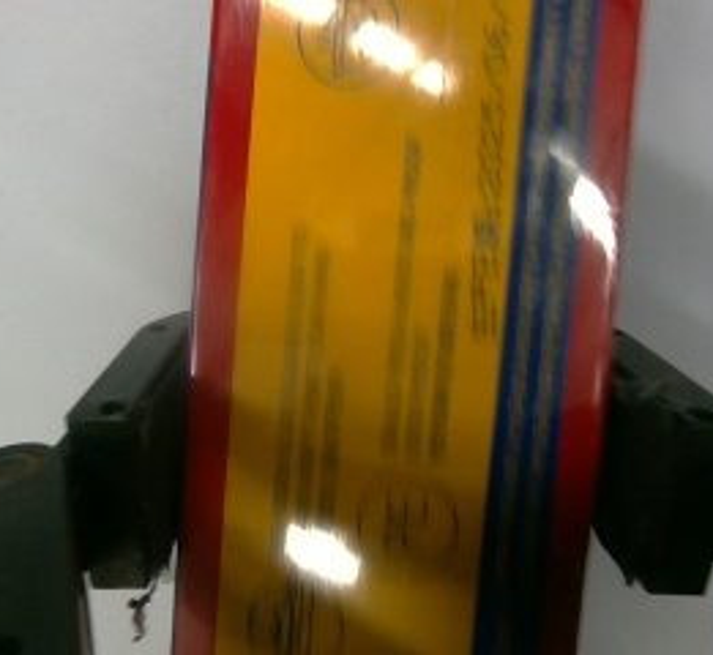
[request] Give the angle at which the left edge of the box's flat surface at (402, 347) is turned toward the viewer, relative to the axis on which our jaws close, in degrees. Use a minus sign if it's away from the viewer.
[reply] -2
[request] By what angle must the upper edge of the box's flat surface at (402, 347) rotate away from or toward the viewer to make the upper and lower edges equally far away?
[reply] turn it away from the viewer by 4°
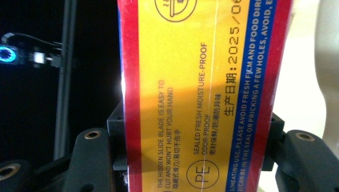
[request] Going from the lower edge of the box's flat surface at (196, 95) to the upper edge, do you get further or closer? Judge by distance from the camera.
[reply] closer
